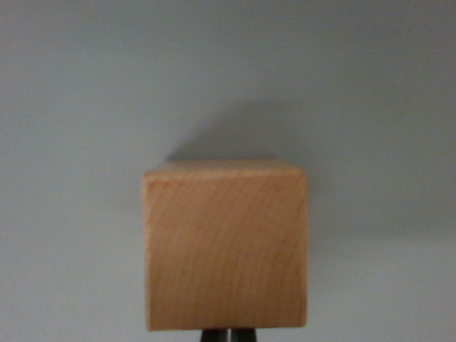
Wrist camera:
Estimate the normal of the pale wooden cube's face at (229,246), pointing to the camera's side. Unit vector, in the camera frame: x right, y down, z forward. x=0.01, y=0.12, z=-0.99
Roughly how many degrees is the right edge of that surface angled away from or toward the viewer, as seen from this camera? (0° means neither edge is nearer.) Away by 1 degree.
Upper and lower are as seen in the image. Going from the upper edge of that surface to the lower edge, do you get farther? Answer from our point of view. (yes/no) Yes.
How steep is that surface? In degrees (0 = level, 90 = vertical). 2 degrees.
